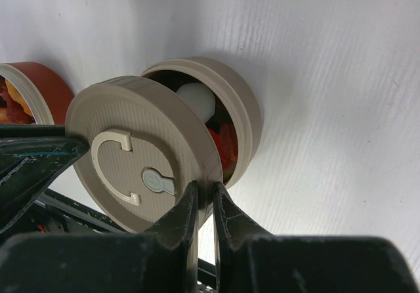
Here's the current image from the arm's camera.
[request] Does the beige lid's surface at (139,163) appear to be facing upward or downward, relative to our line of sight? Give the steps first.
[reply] Normal (right, down, forward): x=-0.47, y=0.43, z=-0.77
Result: downward
